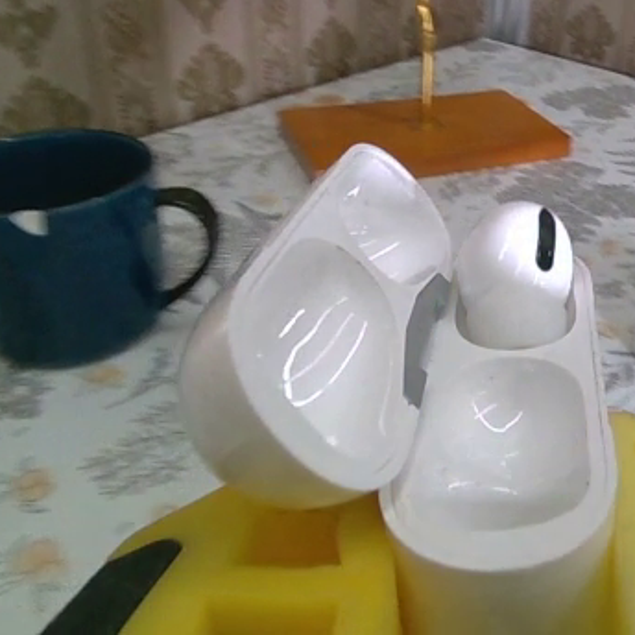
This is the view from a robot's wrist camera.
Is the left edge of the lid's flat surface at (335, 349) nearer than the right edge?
Yes.

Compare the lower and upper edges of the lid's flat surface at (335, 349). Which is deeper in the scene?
Upper.

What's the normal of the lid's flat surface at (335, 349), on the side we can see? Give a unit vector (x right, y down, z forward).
x=0.67, y=-0.50, z=-0.55

